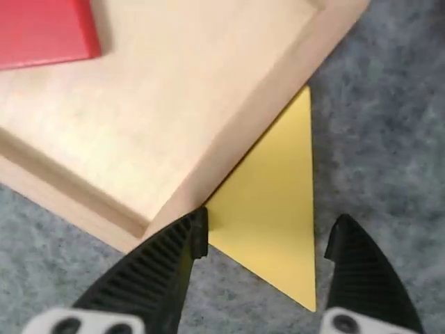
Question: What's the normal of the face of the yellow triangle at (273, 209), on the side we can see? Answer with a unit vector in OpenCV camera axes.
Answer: x=-0.05, y=0.34, z=-0.94

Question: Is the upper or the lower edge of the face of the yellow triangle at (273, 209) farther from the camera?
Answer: Lower

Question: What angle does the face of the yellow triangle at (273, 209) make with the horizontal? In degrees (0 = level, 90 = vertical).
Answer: 3°

